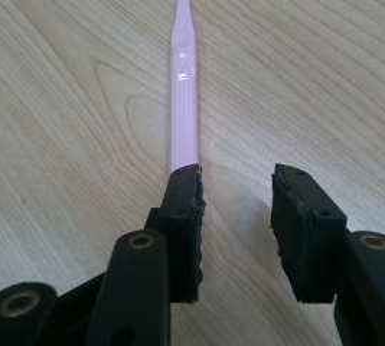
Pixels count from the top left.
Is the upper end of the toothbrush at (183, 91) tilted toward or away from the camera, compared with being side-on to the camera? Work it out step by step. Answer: Ends: upper (181, 0); lower (186, 171)
Axis, lower to upper (right, down, forward): x=-0.03, y=-0.96, z=0.28
Result: away from the camera
